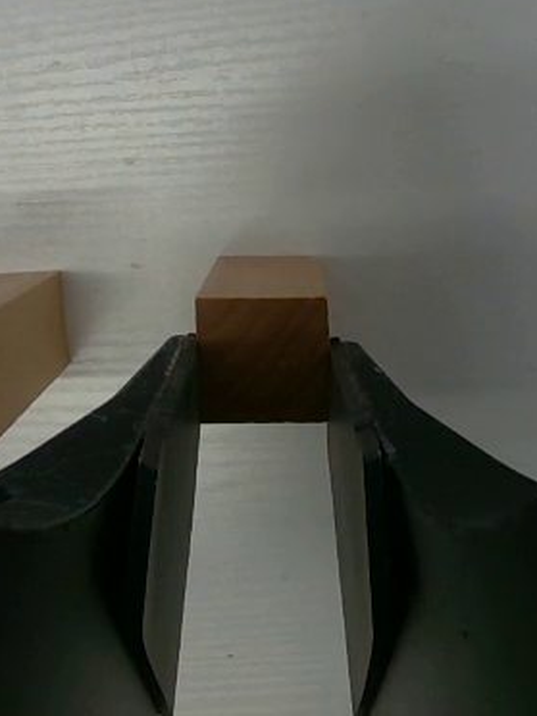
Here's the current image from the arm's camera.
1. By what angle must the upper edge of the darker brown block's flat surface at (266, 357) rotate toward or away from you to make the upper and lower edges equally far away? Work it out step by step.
Normal (right, down, forward): (-0.06, 0.28, -0.96)
Result: Turn it away from me by 16°
